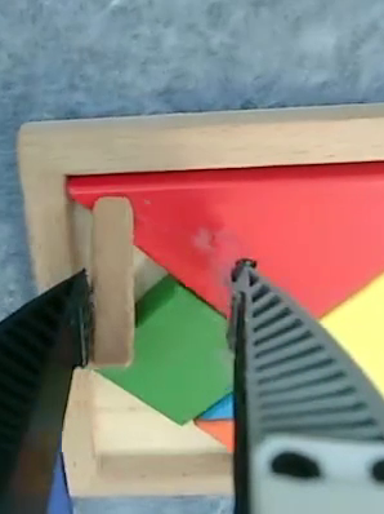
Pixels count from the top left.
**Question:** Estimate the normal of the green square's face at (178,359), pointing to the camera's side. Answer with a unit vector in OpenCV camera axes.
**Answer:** x=0.10, y=0.57, z=-0.82

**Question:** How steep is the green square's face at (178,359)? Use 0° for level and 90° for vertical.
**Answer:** 0°

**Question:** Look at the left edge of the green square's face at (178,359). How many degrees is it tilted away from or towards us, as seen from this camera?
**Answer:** 6° towards us

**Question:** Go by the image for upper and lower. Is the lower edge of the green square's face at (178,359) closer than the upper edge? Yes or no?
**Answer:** no

